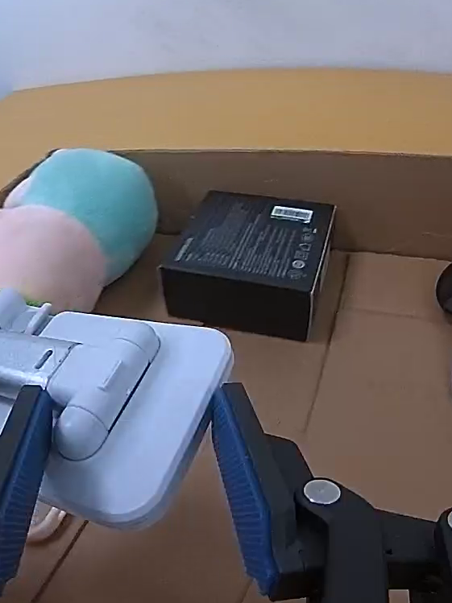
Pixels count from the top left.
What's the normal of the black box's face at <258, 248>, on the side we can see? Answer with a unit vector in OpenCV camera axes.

(-0.06, -0.72, -0.69)

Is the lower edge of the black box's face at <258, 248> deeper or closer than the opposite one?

closer

